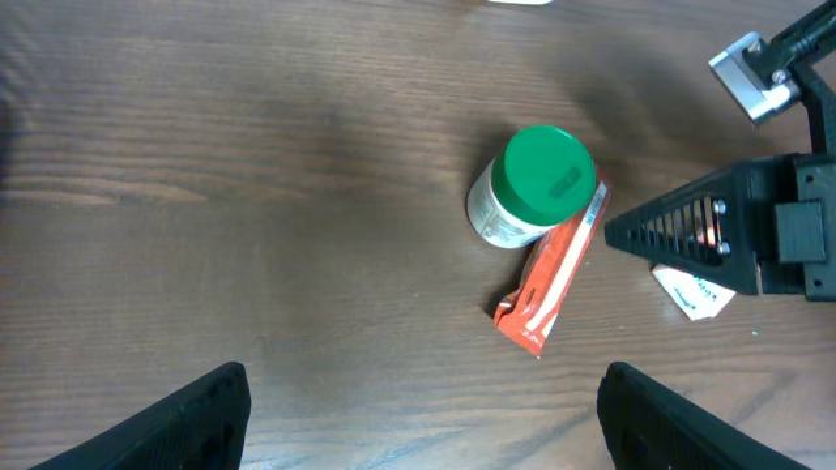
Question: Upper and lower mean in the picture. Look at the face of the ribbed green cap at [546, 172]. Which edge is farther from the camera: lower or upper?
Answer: the upper edge

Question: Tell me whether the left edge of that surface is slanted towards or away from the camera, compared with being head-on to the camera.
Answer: towards the camera

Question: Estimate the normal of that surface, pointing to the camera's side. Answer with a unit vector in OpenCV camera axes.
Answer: (0.19, -0.27, -0.94)

